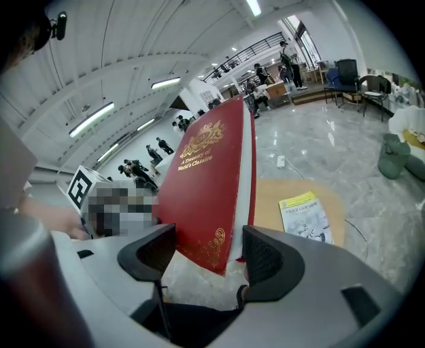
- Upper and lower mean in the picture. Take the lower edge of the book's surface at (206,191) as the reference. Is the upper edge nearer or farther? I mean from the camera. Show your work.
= Normal (right, down, forward): (-0.56, -0.45, -0.69)
Result: farther
